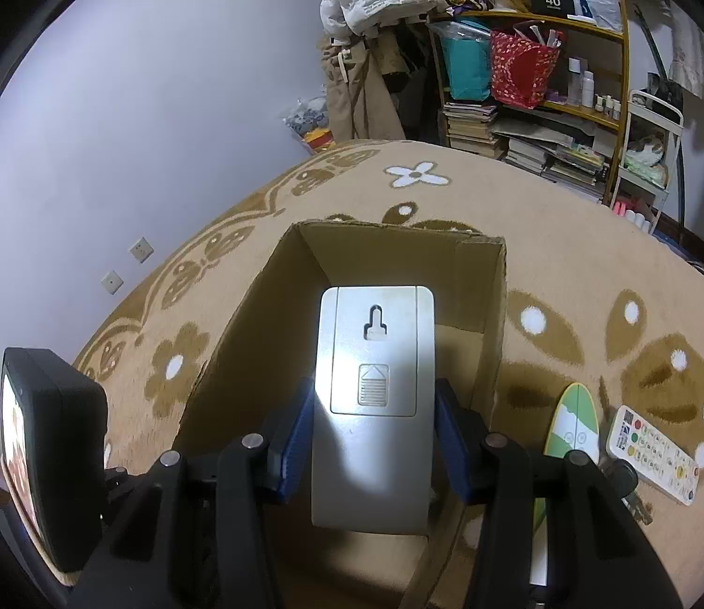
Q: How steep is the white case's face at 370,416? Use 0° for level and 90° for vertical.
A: 20°
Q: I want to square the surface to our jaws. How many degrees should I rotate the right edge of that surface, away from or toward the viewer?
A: turn it away from the viewer by 4°
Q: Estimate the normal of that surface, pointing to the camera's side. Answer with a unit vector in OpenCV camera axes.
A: x=-0.14, y=-0.30, z=-0.94
